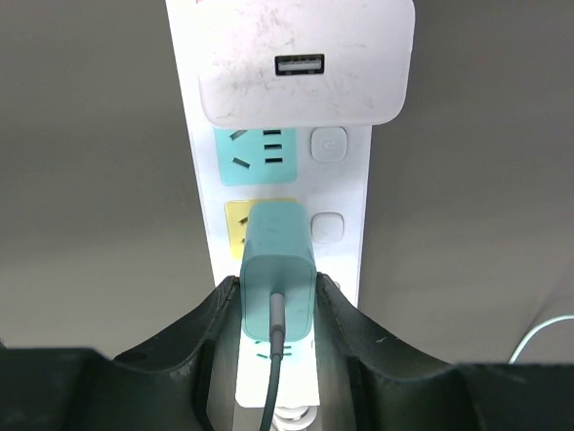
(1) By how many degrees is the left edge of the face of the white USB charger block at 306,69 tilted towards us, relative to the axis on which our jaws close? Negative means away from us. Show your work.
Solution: Normal (right, down, forward): (0.00, 0.51, -0.86)
Line between the fingertips: (1.00, 0.00, 0.01)
Result: -1
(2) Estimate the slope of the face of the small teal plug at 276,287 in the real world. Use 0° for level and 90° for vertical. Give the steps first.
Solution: Normal (right, down, forward): (0.06, 0.40, -0.92)
Up: (0.02, 0.49, -0.87)
Result: 6°
